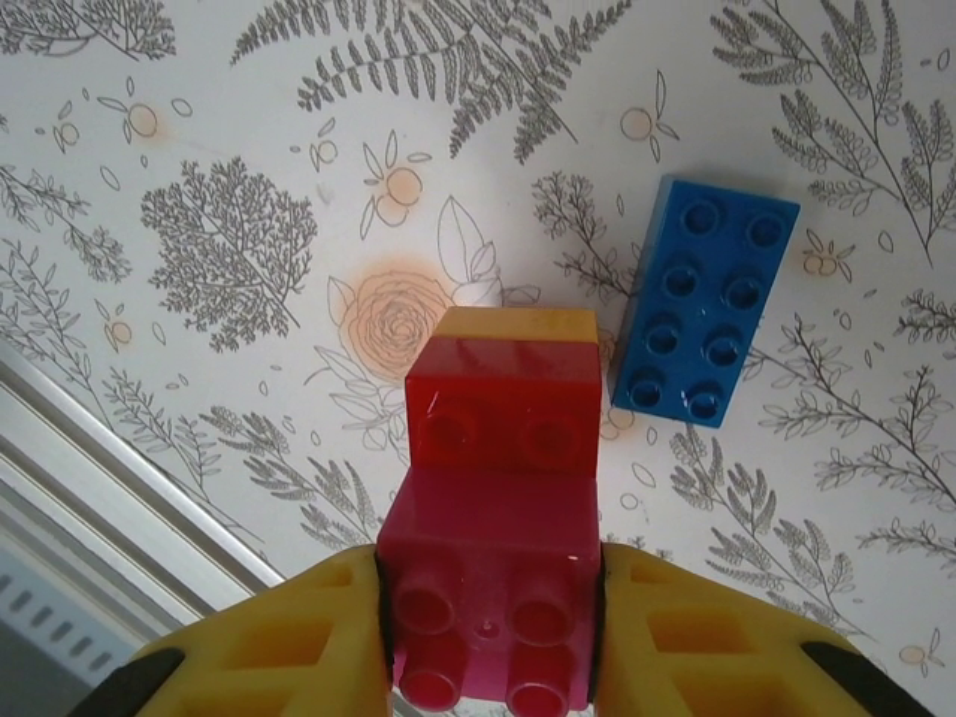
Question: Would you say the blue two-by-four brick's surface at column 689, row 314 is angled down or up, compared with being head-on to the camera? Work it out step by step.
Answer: Normal (right, down, forward): (-0.20, 0.36, -0.91)
Result: down

